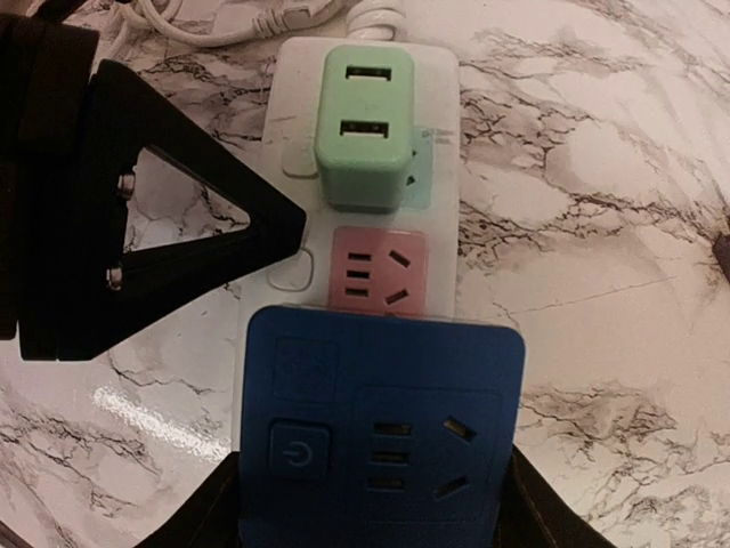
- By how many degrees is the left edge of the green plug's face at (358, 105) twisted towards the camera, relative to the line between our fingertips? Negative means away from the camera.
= 0
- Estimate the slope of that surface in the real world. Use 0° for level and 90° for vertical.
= 1 degree.
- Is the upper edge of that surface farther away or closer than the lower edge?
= Farther away.
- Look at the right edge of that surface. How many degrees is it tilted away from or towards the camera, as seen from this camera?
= 0 degrees.
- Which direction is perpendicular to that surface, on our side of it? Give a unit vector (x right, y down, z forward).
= (0.02, -0.11, -0.99)
